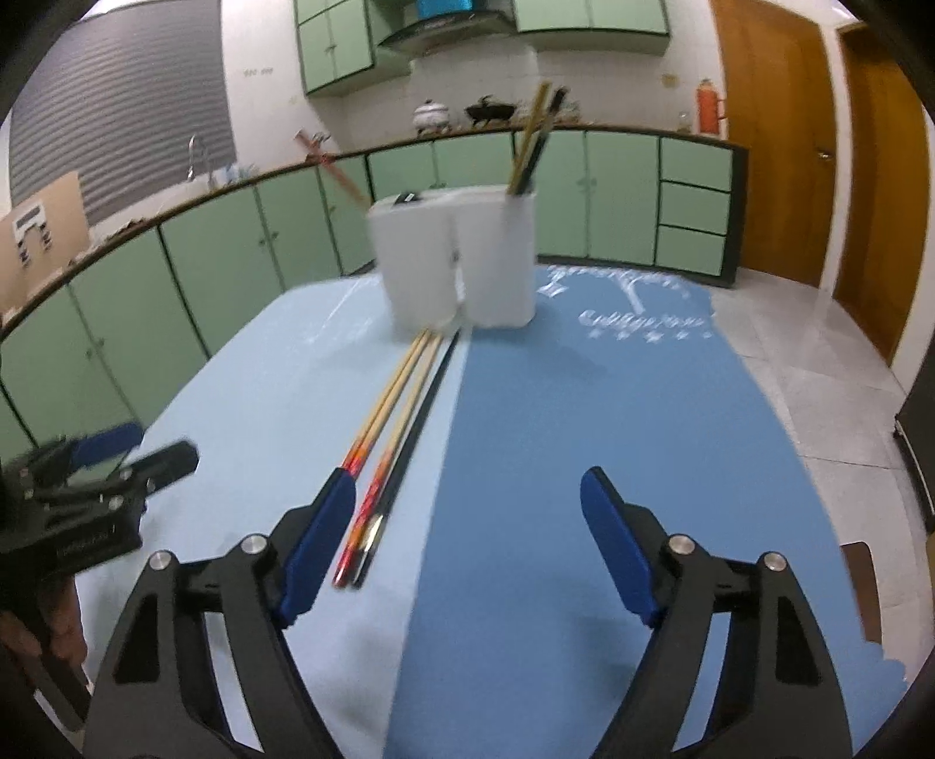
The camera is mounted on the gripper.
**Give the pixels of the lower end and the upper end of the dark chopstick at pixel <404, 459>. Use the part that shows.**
<353, 587> and <458, 330>

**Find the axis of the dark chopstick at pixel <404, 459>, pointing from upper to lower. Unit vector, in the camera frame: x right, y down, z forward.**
[-0.19, 0.59, -0.78]

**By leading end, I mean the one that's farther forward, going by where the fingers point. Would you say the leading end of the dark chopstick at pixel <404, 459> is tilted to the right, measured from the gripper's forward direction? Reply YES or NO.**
YES

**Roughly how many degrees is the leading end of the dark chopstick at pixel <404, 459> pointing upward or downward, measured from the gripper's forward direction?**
23 degrees up

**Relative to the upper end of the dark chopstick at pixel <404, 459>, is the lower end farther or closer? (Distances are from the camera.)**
closer

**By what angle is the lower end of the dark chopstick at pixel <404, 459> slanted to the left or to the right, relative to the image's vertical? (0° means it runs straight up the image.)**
22 degrees left

